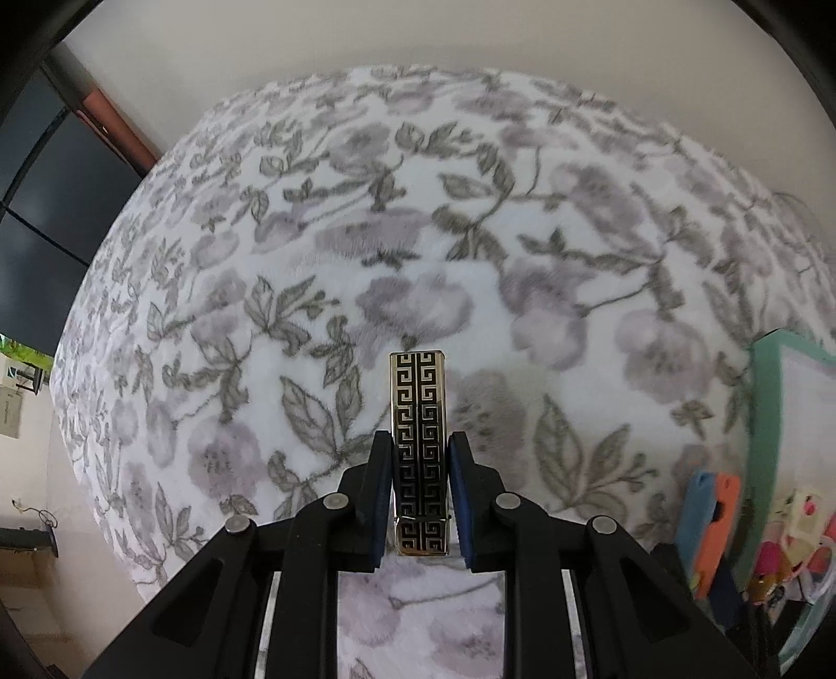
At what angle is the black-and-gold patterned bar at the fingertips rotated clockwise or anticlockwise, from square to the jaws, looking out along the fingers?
2° anticlockwise
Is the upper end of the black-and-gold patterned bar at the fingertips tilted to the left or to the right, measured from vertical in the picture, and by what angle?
1° left
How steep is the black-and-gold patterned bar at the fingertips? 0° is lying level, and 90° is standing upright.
4°
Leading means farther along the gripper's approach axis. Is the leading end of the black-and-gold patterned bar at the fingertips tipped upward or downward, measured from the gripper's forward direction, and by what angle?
63° up
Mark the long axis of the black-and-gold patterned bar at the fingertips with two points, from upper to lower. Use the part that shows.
x=416, y=351 and x=420, y=555
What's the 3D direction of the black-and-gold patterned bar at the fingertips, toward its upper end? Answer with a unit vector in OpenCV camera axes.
[-0.02, -0.97, 0.26]
